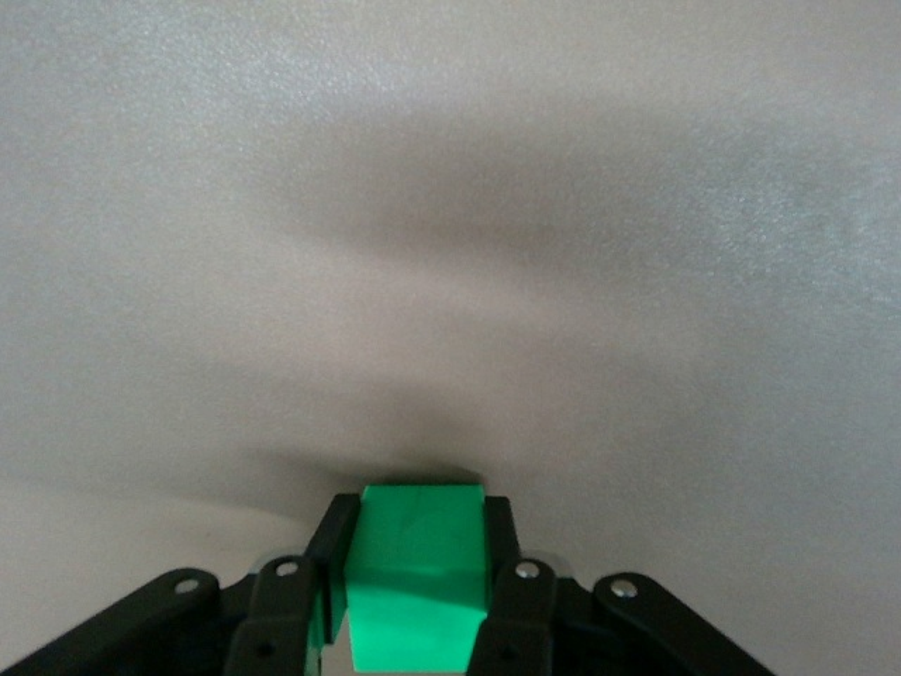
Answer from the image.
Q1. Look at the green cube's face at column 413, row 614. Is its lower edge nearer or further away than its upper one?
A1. further away

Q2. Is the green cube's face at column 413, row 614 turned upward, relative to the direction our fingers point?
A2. nope

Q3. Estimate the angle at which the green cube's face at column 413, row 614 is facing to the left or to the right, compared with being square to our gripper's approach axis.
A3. left by 1°

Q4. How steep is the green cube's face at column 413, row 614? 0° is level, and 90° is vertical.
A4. 2°

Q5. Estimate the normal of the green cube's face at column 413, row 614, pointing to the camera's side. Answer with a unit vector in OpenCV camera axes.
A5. [-0.02, 0.29, -0.96]

